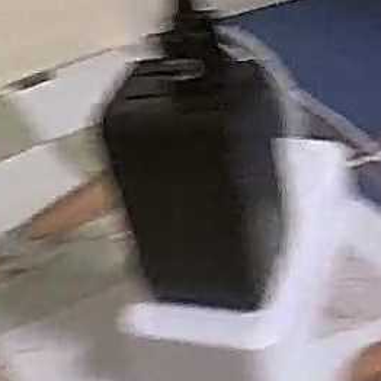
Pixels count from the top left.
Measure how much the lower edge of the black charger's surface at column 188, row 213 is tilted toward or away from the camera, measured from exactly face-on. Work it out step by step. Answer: Normal (right, down, forward): x=-0.23, y=0.58, z=-0.78
Result: 38° away
